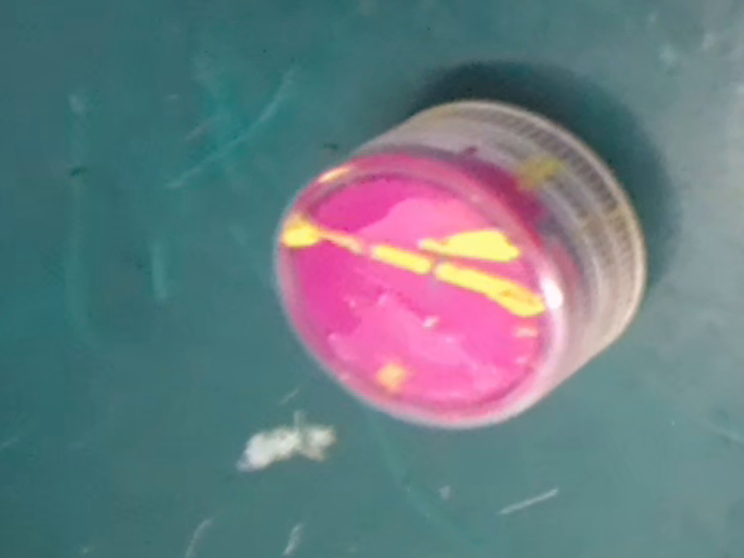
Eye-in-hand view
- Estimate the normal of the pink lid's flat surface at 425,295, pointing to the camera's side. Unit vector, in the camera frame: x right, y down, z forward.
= (-0.67, 0.44, -0.60)
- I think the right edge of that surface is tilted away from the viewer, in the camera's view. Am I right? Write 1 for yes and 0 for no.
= 0
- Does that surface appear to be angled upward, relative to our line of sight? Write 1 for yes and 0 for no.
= 0
